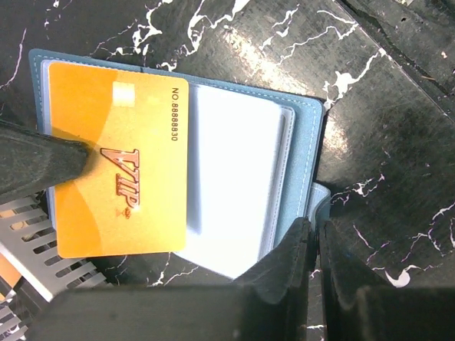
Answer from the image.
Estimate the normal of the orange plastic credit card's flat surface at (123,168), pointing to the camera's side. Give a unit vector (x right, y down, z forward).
[0.16, 0.14, -0.98]
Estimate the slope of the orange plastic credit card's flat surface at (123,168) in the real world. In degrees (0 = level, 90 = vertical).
35 deg
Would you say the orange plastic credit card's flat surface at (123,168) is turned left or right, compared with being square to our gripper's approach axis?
right
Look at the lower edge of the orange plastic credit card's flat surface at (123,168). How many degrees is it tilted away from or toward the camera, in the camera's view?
8 deg away from the camera
